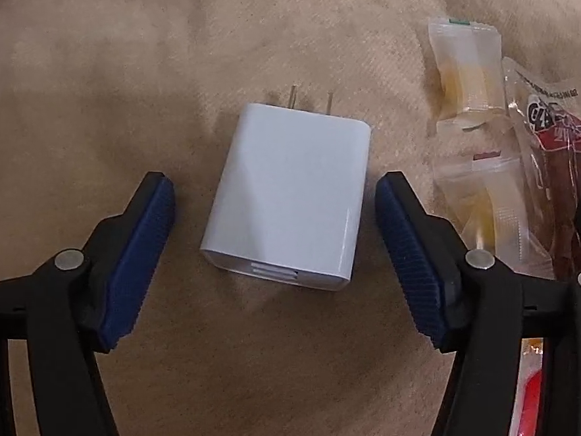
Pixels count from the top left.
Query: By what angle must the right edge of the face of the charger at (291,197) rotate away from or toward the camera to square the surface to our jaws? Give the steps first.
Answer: Normal (right, down, forward): [0.01, -0.25, -0.97]
Line between the fingertips: [1.00, -0.01, 0.06]
Result: turn it 2° away from the camera
